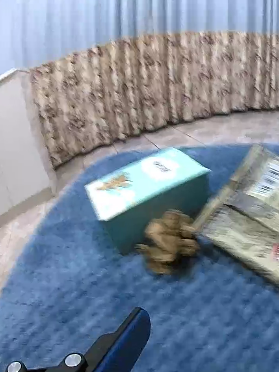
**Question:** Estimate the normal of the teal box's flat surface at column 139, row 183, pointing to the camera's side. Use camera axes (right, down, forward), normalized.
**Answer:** [-0.25, -0.81, -0.53]

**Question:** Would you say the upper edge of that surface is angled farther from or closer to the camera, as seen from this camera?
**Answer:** Farther from the camera.

